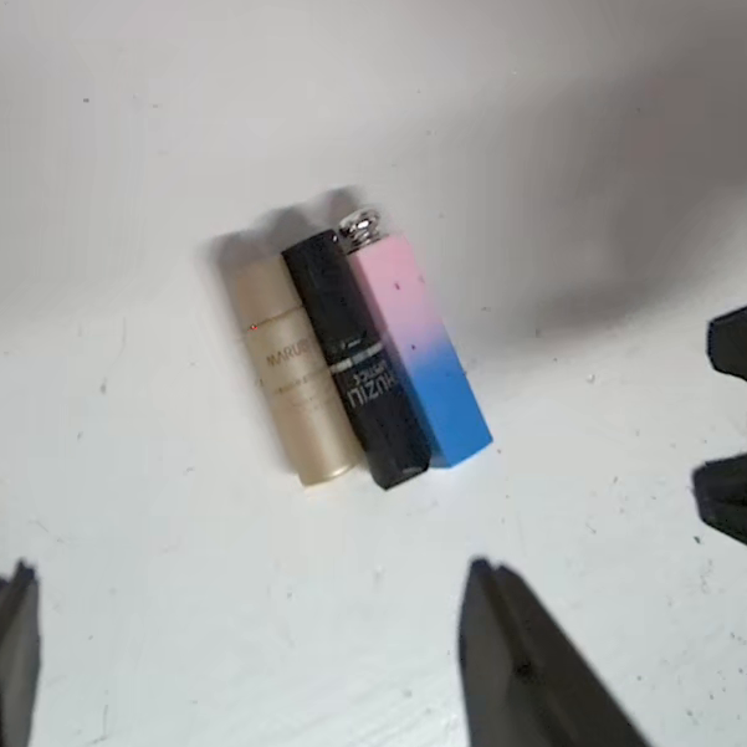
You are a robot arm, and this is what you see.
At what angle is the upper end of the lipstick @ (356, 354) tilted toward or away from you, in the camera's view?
4 degrees toward.
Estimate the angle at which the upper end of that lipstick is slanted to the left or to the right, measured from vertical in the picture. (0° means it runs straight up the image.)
23 degrees left.
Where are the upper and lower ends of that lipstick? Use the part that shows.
(308, 238) and (408, 479)
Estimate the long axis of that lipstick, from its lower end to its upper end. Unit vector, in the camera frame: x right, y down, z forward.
[-0.40, -0.91, -0.10]
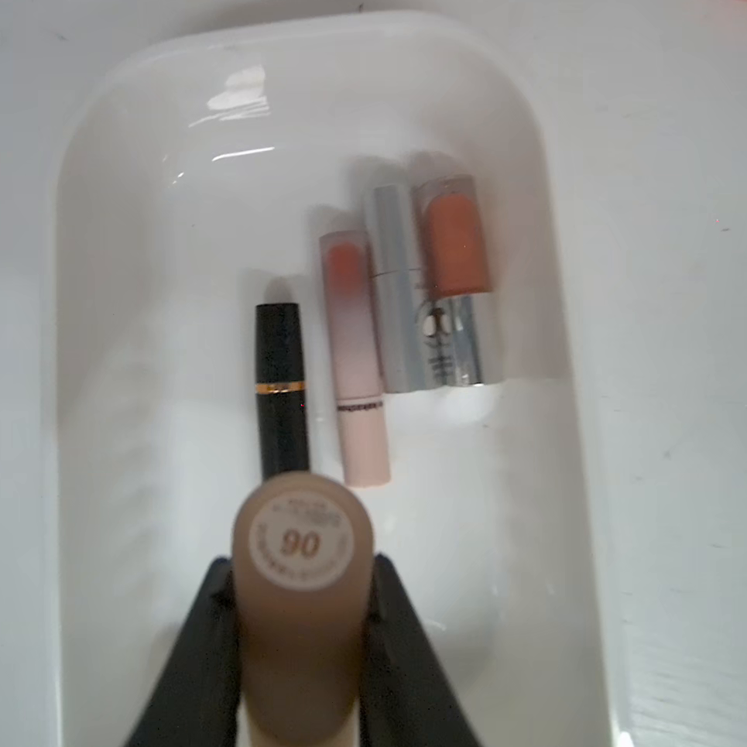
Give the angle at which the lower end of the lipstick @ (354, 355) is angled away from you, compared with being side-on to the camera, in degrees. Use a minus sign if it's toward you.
-2
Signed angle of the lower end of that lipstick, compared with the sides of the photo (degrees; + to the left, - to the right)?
-6
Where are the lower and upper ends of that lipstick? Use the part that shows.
(368, 487) and (341, 231)
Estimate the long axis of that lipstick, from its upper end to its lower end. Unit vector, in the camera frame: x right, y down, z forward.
[0.11, 0.99, 0.00]
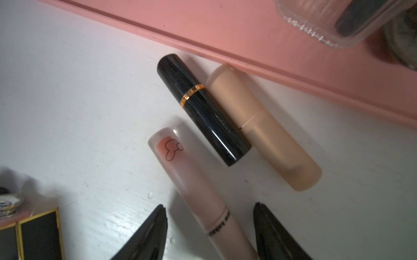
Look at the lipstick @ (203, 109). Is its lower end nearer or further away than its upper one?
Nearer.
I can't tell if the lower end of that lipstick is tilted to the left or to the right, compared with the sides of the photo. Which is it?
Right.
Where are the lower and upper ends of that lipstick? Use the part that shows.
(241, 157) and (162, 57)
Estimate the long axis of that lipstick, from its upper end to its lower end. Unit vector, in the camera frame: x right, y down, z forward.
[0.63, 0.76, -0.13]
